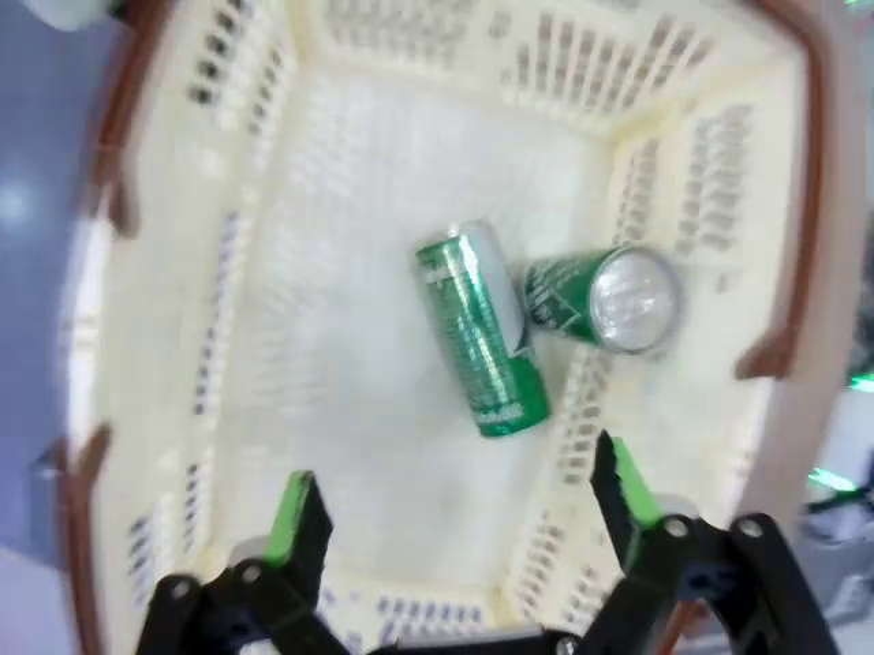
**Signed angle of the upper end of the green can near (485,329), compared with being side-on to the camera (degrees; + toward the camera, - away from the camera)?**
6

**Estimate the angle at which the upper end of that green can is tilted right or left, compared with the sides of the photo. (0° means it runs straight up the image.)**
left by 18 degrees

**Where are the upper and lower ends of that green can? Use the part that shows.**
(451,227) and (517,431)

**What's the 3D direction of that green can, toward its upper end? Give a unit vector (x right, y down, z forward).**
(-0.31, -0.95, -0.07)

